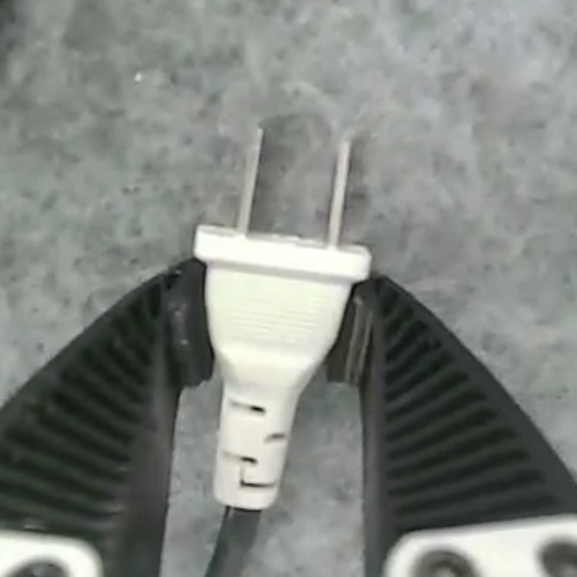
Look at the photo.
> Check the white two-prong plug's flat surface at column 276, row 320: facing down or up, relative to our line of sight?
Down.
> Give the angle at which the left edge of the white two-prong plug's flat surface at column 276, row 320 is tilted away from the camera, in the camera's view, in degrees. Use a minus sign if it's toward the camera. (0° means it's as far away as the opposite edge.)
-1
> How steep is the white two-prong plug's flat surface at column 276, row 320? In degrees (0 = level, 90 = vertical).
10°.
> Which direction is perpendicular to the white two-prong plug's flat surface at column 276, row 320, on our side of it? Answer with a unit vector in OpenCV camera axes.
x=0.03, y=0.27, z=-0.96
